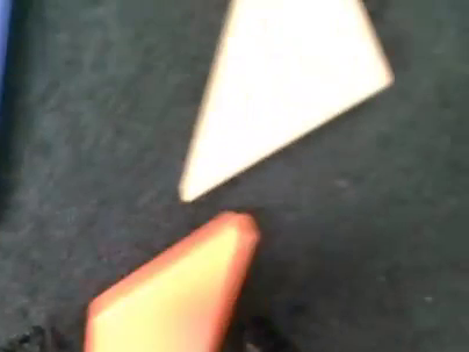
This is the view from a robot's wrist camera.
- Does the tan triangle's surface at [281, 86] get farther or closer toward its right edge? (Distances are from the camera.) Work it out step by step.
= Normal (right, down, forward): x=0.12, y=0.39, z=-0.91
Result: Farther
